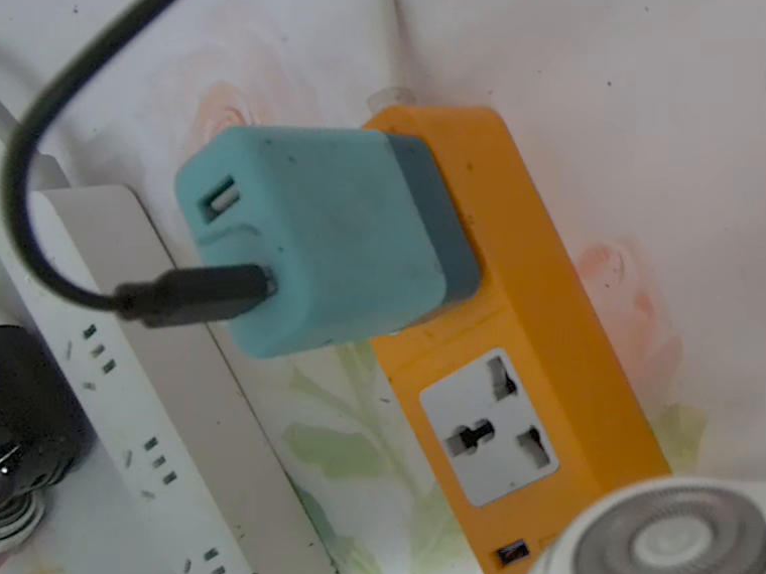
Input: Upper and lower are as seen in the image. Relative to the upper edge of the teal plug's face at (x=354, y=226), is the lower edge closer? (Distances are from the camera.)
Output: yes
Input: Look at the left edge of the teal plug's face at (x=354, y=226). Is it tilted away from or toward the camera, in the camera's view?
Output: toward the camera
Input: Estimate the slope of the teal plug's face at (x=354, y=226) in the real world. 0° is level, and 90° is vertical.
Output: 88 degrees
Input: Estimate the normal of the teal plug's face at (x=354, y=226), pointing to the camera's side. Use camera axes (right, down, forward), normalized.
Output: x=0.55, y=-0.35, z=-0.76
